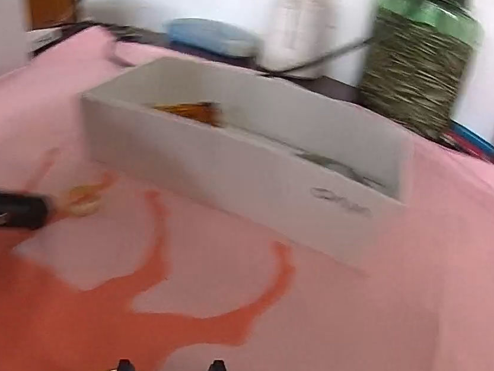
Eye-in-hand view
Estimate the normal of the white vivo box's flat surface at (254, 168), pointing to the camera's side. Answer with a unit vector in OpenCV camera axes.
x=-0.39, y=0.47, z=-0.79
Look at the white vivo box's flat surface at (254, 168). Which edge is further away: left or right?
The left edge
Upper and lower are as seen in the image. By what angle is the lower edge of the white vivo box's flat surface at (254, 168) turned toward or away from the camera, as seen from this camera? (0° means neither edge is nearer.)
Away from the camera by 28°
